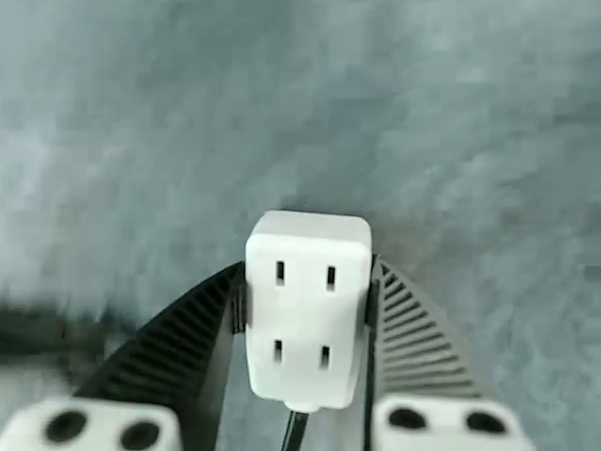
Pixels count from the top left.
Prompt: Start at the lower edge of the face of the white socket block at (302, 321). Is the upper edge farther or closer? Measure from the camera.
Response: Closer

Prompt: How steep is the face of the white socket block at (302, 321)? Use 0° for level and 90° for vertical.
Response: 4 deg

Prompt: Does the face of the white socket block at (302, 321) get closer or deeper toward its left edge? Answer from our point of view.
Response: Deeper

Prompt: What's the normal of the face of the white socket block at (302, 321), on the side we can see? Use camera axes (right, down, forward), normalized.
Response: x=-0.12, y=0.43, z=-0.89

